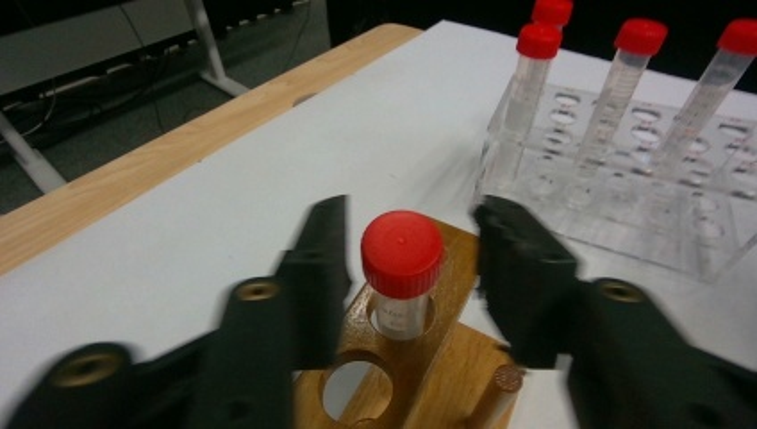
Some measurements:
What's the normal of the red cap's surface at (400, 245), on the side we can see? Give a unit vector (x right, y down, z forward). x=-0.03, y=-0.57, z=-0.82
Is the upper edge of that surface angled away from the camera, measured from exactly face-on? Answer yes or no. yes
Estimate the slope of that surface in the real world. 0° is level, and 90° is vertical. 10 degrees
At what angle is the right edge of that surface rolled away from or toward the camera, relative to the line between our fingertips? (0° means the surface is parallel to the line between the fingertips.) toward by 2 degrees
